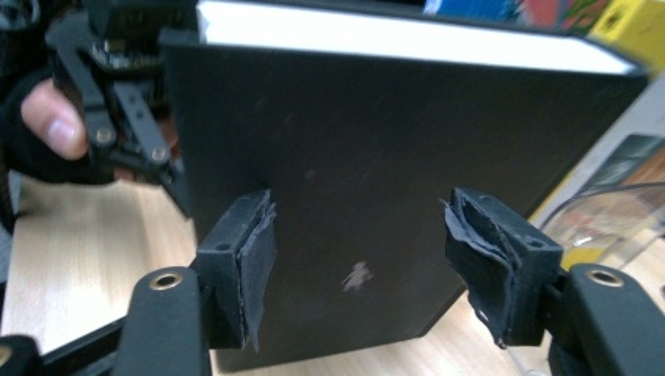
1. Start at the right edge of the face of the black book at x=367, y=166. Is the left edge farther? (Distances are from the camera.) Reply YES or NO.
NO
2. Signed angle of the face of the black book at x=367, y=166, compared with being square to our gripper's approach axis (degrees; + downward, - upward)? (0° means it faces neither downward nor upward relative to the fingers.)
26
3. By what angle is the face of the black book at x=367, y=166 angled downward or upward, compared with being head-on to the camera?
Down by 42 deg
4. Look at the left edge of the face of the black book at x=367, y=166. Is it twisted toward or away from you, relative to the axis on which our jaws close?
Toward
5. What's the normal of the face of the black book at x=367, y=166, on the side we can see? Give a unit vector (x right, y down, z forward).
(0.23, 0.67, -0.70)
